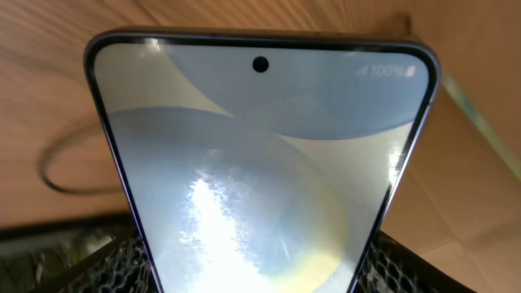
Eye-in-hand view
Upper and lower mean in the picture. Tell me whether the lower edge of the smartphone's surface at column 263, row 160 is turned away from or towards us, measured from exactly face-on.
Away from us.
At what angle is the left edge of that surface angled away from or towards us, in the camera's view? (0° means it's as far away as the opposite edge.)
Away from us by 2°.
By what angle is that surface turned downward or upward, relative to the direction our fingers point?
Downward by 3°.
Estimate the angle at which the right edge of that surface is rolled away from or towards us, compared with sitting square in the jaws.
Towards us by 2°.
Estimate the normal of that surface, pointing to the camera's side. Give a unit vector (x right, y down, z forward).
[-0.04, 0.49, -0.87]
